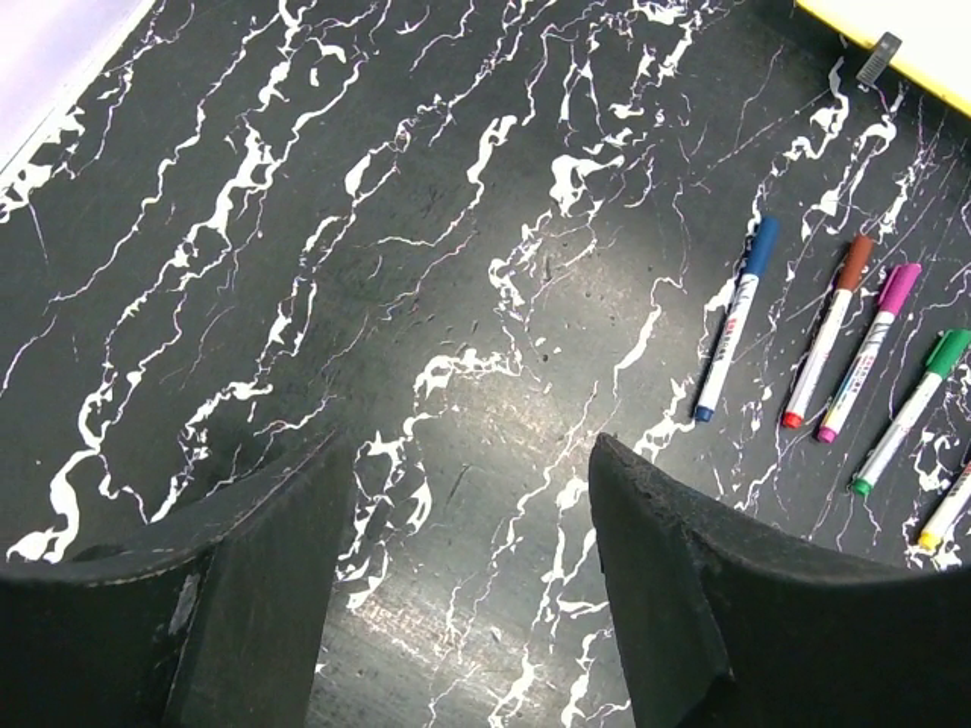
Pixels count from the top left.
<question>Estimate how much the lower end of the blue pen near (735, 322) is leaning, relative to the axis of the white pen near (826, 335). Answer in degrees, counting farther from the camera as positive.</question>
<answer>2</answer>
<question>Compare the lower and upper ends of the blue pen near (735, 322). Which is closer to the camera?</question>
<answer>lower</answer>
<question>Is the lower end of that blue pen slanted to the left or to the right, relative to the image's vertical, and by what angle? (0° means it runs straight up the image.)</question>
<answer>left by 19 degrees</answer>
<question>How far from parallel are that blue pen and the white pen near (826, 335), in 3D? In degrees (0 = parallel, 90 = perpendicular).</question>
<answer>5 degrees</answer>
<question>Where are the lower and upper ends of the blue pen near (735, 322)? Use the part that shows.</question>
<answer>(700, 422) and (771, 217)</answer>
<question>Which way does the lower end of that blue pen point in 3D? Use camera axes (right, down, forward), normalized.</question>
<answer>x=-0.39, y=0.91, z=-0.17</answer>
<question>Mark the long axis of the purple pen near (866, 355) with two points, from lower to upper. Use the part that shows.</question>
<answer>(825, 442) and (909, 262)</answer>
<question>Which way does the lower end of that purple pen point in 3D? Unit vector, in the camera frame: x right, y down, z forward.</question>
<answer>x=-0.52, y=0.83, z=-0.21</answer>
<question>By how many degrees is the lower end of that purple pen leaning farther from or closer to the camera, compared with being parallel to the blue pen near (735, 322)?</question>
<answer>closer by 6 degrees</answer>
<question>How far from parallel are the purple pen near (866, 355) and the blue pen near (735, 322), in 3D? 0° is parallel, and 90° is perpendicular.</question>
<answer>9 degrees</answer>
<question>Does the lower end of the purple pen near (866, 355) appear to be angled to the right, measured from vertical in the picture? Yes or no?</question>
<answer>no</answer>
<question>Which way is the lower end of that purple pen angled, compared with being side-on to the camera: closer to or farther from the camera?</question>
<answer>closer</answer>
